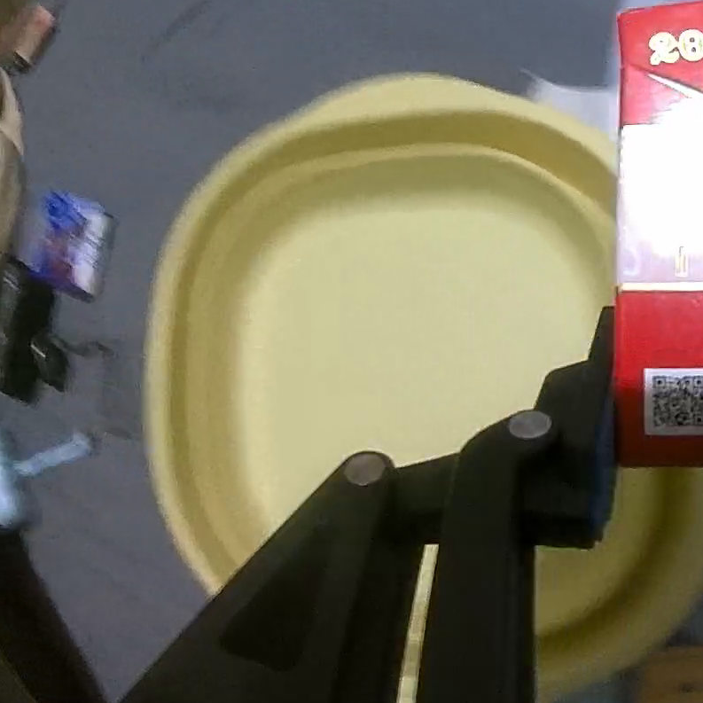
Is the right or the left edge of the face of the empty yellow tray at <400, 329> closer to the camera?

the right edge

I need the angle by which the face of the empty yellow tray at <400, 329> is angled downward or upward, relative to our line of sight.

11° upward

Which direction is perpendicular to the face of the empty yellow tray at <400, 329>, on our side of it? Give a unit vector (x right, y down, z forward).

[-0.42, -0.13, -0.90]

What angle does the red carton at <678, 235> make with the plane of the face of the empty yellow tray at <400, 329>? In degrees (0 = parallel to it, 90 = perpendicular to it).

12°

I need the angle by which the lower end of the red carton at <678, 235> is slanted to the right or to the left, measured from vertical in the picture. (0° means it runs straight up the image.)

1° to the right

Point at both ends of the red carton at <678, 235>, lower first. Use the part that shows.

<680, 468> and <675, 0>

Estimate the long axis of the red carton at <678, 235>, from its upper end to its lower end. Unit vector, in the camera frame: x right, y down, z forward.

[-0.03, 1.00, 0.09]

